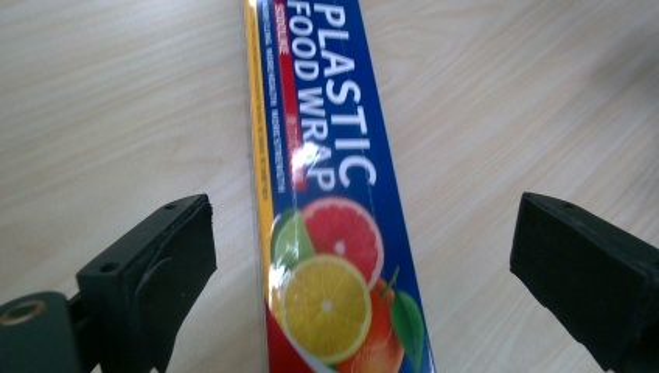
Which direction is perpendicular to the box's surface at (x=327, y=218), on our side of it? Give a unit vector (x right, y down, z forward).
(0.21, -0.30, -0.93)
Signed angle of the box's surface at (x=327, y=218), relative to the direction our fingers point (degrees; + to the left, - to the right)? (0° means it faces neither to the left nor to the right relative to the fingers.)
-15
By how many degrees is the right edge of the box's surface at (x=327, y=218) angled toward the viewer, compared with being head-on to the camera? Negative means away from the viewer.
-12
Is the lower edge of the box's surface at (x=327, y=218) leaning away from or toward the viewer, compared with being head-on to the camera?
toward
